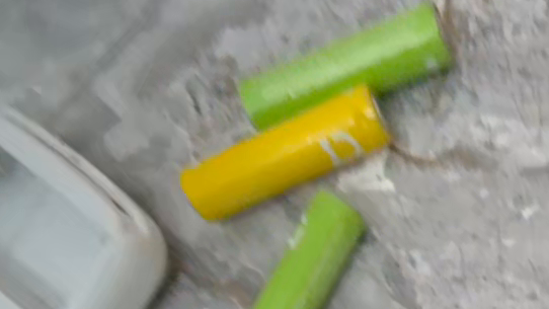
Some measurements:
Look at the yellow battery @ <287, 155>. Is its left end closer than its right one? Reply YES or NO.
NO
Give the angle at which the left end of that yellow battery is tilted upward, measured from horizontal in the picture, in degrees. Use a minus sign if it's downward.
-26
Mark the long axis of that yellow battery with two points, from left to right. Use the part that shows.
<191, 203> and <379, 110>
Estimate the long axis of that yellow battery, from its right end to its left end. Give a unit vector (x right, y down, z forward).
[-0.83, 0.45, 0.33]
